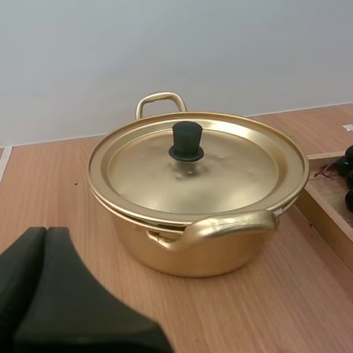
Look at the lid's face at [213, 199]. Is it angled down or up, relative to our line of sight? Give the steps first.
Normal (right, down, forward): (-0.03, -0.84, -0.54)
Result: up
